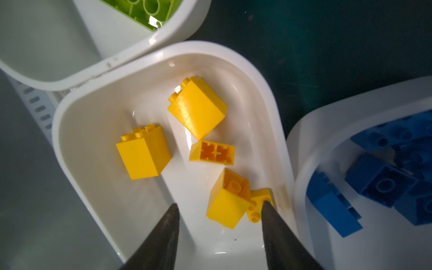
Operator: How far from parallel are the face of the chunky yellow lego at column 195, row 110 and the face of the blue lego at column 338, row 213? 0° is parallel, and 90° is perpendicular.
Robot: 4 deg
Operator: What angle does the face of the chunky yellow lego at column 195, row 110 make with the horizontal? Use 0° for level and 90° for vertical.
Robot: 1 deg
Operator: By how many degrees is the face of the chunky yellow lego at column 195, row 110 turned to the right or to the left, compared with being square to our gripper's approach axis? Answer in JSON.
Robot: {"direction": "left", "degrees": 7}
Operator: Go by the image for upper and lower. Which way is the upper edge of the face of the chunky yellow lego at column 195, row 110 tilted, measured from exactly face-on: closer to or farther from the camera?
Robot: Closer
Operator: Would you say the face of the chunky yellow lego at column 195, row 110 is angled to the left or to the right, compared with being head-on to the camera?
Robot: Left
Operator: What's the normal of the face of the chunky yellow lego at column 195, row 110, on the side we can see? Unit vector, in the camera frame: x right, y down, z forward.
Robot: (-0.11, 0.36, -0.93)
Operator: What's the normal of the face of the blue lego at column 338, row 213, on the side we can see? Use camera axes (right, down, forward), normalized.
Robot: (-0.18, 0.39, -0.90)
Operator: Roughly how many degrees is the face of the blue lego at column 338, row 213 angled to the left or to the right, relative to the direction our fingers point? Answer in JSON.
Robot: {"direction": "left", "degrees": 11}
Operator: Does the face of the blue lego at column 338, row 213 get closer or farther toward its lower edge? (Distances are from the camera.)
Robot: Farther
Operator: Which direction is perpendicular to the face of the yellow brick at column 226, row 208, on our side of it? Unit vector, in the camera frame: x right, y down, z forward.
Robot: (-0.11, 0.35, -0.93)
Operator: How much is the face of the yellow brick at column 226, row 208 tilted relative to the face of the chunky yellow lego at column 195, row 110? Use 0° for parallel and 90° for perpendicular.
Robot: 1 deg
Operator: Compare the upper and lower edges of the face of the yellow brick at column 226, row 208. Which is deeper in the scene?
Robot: The lower edge
